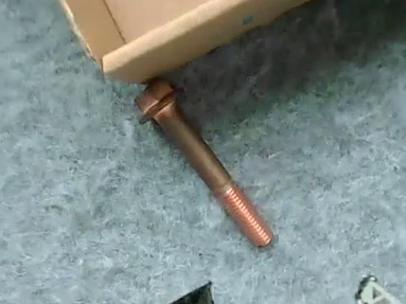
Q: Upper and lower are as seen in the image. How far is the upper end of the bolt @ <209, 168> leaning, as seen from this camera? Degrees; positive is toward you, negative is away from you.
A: 6
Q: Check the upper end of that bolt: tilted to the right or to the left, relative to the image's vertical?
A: to the left
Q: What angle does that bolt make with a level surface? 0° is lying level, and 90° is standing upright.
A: 5 degrees
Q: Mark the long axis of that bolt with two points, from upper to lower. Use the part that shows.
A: <145, 86> and <268, 245>
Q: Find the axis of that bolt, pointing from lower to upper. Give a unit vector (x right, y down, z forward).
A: x=-0.61, y=-0.79, z=-0.07
